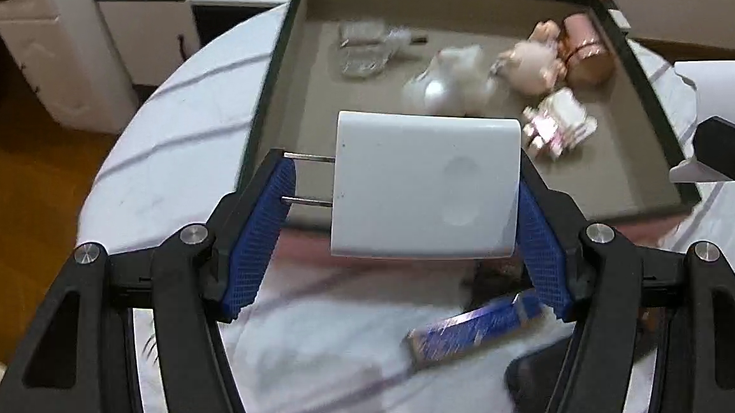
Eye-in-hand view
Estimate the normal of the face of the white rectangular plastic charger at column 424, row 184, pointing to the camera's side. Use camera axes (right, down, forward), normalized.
x=-0.01, y=0.19, z=-0.98
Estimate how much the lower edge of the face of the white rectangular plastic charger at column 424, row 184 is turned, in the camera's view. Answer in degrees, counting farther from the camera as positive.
8
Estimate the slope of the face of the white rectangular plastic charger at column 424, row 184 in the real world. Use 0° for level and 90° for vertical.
35°
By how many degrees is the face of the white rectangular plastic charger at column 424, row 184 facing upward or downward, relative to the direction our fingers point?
upward by 27°
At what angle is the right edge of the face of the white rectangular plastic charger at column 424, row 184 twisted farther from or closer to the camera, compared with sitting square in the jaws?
farther from the camera by 3°
